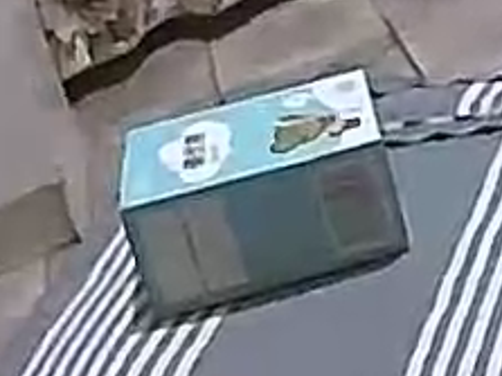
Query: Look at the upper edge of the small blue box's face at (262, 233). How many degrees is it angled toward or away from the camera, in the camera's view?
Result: 23° toward the camera
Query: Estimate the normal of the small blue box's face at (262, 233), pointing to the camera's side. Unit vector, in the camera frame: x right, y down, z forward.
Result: (-0.01, 0.36, -0.93)
